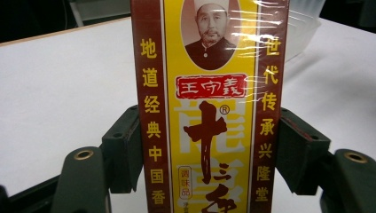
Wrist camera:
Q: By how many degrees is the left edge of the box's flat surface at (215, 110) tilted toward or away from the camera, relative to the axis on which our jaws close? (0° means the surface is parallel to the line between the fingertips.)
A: 1° toward the camera.
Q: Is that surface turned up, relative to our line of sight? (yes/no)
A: No.
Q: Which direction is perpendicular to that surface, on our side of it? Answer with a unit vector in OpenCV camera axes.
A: [0.01, 0.22, -0.98]
